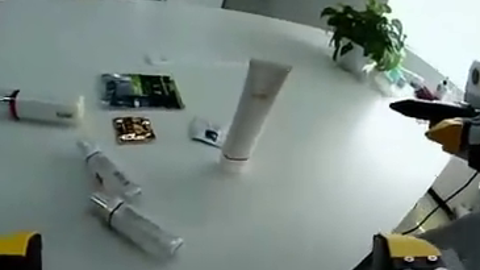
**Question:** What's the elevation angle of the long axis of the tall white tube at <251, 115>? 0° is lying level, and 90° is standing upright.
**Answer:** 88 deg

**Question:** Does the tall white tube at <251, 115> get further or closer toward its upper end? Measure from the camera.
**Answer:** closer

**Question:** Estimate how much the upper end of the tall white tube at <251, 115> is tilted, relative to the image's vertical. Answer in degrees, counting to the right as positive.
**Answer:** 21

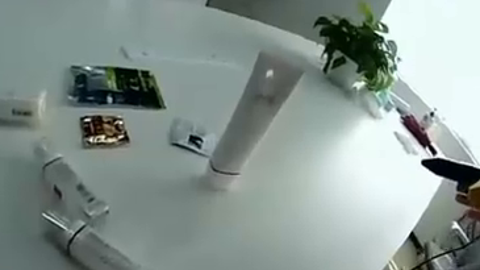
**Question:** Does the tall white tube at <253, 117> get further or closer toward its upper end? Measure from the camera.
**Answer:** closer

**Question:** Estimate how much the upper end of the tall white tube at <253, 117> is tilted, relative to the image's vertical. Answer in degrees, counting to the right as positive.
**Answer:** 30

